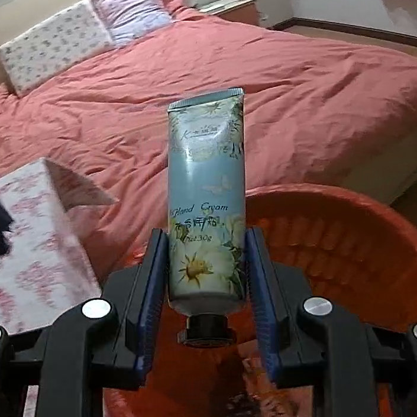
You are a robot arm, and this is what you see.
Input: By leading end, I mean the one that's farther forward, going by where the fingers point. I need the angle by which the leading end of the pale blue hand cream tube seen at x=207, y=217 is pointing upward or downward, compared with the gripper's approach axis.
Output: Up by 42 degrees.
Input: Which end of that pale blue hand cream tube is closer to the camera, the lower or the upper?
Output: Lower.
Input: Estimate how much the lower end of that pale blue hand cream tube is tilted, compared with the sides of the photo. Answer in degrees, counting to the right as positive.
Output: 0
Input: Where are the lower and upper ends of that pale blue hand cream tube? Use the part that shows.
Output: x=208, y=346 and x=206, y=88
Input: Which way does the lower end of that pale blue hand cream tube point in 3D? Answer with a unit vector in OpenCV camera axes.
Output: (0.01, 0.91, -0.41)
